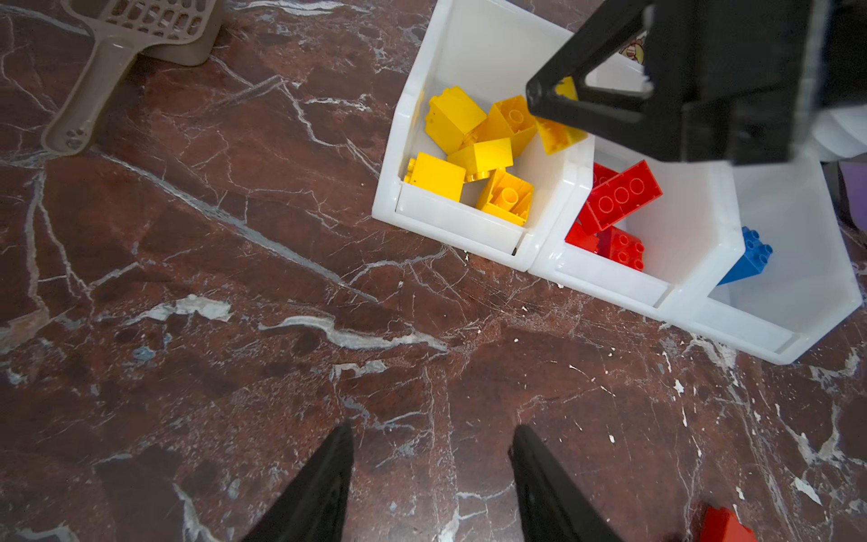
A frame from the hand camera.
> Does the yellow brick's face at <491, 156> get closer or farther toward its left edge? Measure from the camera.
closer
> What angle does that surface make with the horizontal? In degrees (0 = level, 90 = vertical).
30 degrees
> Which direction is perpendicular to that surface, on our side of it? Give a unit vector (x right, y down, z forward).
(0.38, 0.17, -0.91)
